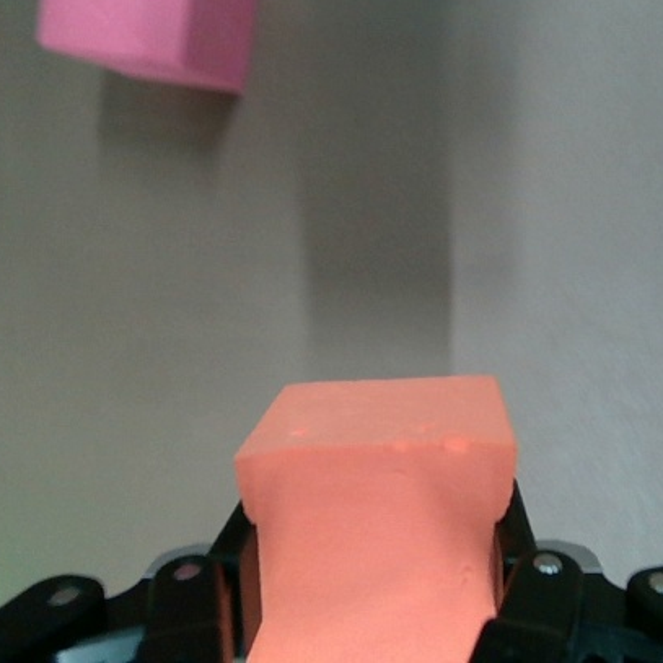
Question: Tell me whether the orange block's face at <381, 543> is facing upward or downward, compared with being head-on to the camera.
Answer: Downward

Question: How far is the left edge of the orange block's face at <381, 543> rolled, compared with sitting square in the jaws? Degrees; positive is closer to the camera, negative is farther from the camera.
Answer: 1

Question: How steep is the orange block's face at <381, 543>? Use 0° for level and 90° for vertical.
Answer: 9 degrees

